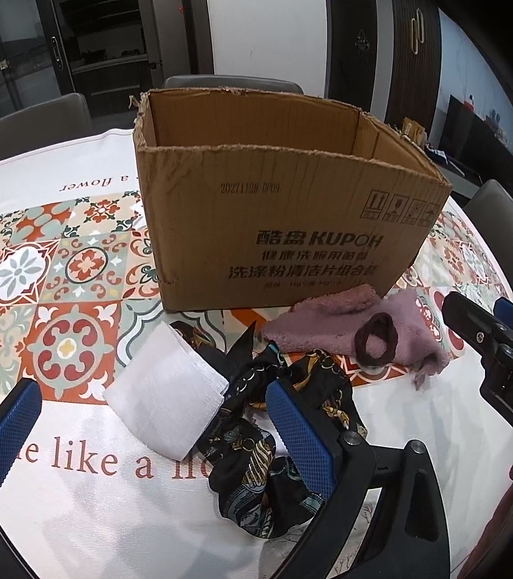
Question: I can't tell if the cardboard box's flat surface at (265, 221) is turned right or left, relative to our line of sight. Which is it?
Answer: right

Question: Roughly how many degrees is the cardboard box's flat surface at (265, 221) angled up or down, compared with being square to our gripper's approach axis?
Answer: down by 42°

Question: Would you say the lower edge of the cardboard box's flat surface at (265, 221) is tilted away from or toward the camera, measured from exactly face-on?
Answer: away

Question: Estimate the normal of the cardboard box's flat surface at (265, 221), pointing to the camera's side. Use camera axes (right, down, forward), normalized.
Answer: (0.18, 0.82, -0.55)

